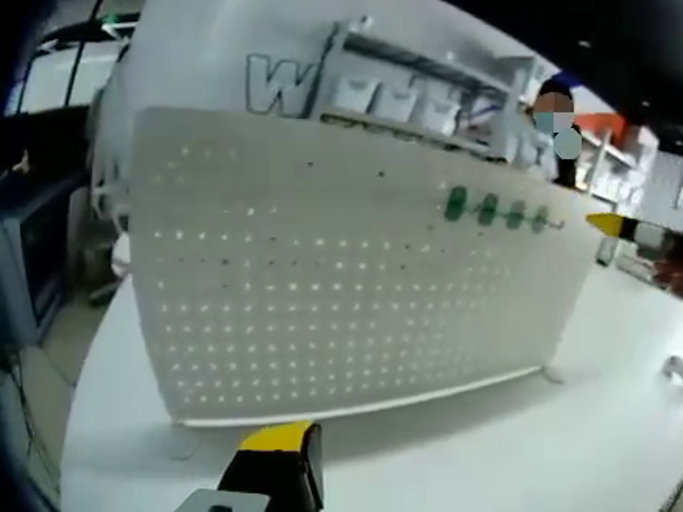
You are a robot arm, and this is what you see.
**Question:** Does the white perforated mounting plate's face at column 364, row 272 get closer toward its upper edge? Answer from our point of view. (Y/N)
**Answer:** Y

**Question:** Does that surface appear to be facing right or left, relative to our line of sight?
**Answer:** Right

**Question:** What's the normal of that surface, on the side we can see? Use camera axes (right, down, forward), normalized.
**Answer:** [0.23, 0.37, -0.90]

